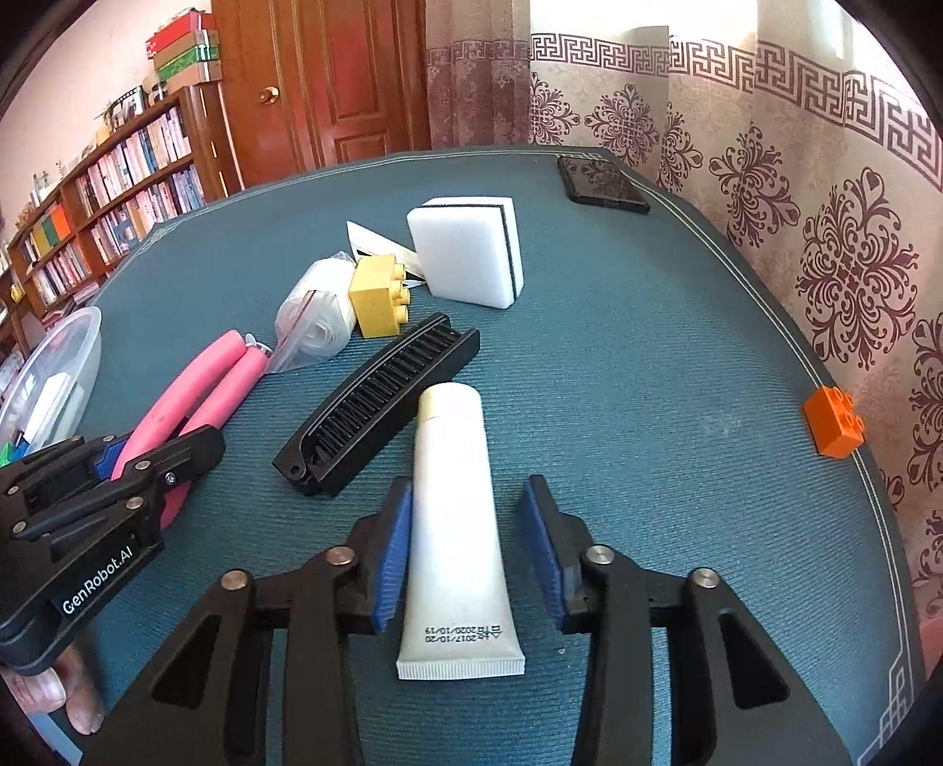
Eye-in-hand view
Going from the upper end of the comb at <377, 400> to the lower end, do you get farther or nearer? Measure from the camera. Nearer.
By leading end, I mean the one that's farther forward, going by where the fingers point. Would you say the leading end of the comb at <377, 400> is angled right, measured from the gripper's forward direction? Yes.
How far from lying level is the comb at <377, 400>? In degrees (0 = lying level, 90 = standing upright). 1 degree.
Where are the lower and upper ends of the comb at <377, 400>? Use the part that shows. <294, 488> and <465, 316>
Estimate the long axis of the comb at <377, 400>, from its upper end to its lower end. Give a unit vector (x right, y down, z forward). (-0.57, 0.65, -0.50)
